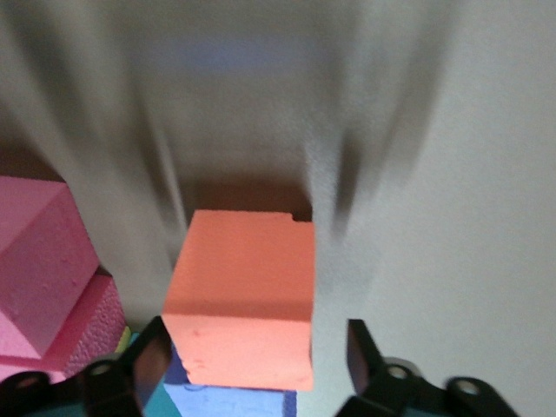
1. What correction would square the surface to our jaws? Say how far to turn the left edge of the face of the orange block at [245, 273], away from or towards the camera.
turn it 2 deg away from the camera
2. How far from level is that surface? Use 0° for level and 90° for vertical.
89 deg
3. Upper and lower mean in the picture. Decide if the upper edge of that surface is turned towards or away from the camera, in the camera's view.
away from the camera
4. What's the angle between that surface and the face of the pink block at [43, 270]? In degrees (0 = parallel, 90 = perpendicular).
87 deg
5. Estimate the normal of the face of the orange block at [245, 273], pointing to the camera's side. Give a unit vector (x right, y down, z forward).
[0.01, -0.75, -0.66]
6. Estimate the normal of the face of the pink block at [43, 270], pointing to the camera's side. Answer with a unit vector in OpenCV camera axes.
[0.99, 0.10, -0.02]
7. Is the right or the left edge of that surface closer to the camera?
the left edge
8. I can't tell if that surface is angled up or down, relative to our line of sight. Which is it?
down
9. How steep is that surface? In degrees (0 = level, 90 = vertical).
89 deg
